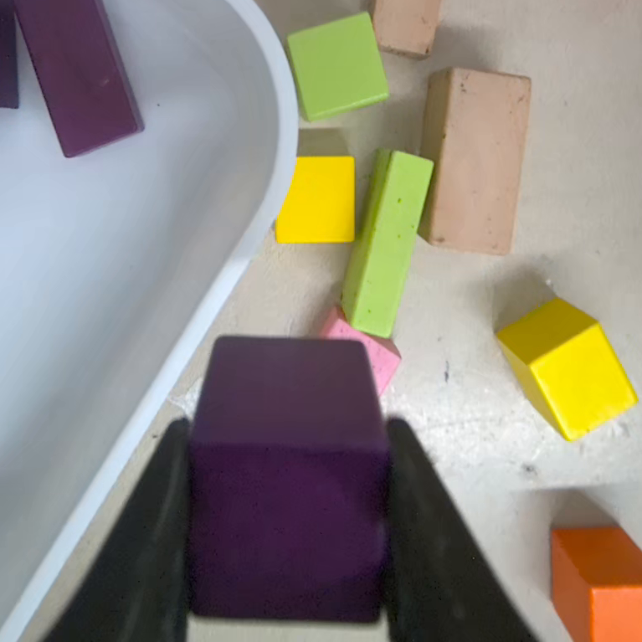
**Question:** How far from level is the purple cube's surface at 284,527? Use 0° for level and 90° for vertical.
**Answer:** 4°

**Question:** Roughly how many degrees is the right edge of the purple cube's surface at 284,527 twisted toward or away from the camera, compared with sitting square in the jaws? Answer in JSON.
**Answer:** {"direction": "toward", "degrees": 2}

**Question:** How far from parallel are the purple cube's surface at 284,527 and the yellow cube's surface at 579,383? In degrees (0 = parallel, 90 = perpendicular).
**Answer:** 3°

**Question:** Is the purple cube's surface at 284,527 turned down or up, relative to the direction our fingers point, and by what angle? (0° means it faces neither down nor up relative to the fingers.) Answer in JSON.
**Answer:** {"direction": "up", "degrees": 28}

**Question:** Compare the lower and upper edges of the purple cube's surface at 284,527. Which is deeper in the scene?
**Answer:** Lower

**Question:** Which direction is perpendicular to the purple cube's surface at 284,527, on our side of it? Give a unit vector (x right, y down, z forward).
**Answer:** [0.01, 0.29, -0.96]

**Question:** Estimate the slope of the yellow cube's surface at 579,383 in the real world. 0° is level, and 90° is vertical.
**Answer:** 1°

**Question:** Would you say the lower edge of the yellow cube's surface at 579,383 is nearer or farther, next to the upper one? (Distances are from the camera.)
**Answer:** Farther

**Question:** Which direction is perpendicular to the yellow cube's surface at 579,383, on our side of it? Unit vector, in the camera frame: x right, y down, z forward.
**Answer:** [0.05, 0.32, -0.94]

